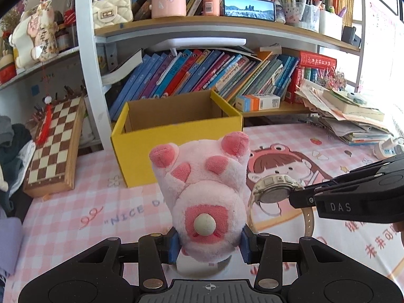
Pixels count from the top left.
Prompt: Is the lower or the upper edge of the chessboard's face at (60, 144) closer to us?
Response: Lower.

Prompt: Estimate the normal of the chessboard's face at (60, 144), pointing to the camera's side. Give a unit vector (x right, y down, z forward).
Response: x=0.06, y=-0.55, z=-0.84

